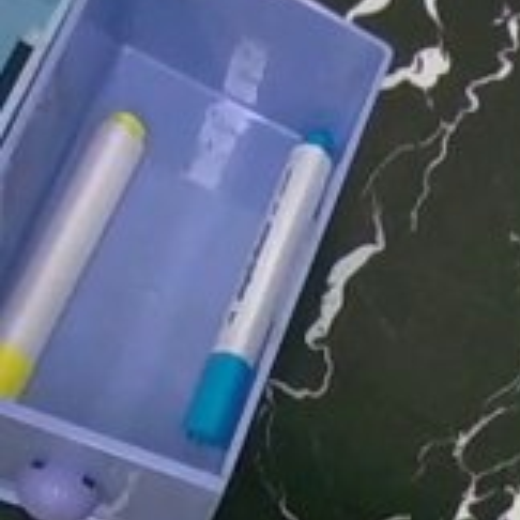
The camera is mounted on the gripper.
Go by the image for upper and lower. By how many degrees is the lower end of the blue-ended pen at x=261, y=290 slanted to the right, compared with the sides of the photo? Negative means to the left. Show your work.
Ends: lower x=201, y=443; upper x=323, y=135
Result: -22
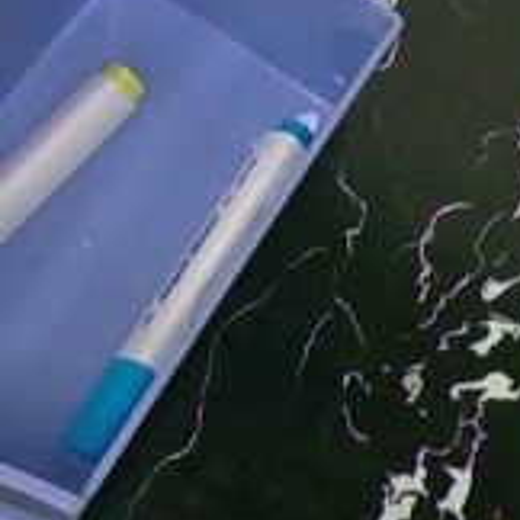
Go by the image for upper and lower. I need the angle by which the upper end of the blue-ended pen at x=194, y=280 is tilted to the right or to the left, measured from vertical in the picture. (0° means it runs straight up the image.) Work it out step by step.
Ends: upper x=306, y=110; lower x=79, y=455
Result: To the right by 33°.
